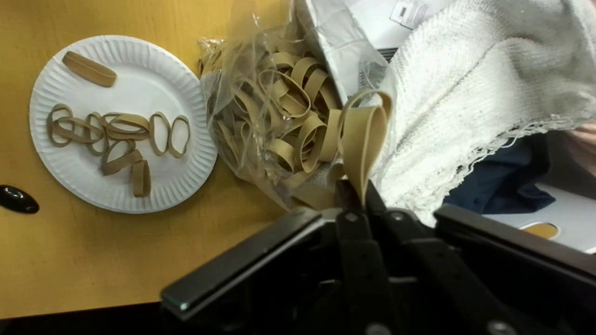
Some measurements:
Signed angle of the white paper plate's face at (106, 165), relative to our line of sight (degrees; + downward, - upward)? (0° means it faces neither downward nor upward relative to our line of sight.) 19
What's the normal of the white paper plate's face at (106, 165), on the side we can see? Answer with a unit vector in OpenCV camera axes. (0.10, 0.31, -0.95)
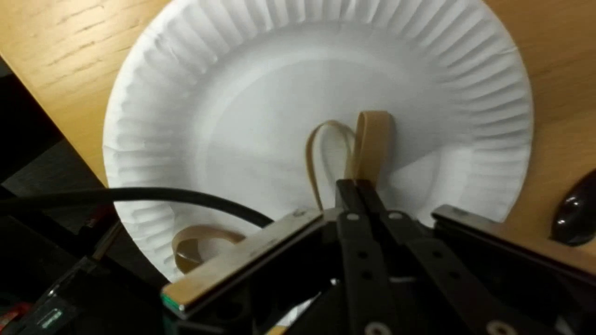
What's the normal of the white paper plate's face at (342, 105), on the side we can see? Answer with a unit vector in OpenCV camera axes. (0.04, 0.46, -0.89)
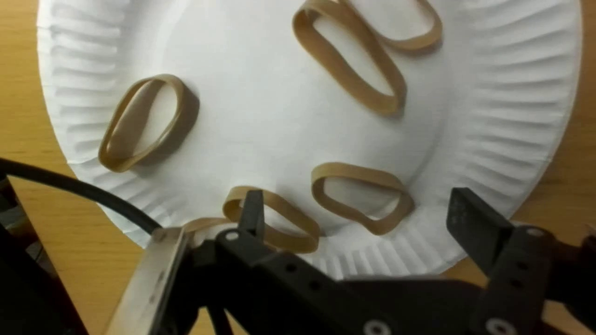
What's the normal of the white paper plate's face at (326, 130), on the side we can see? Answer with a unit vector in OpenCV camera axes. (-0.10, 0.44, -0.89)
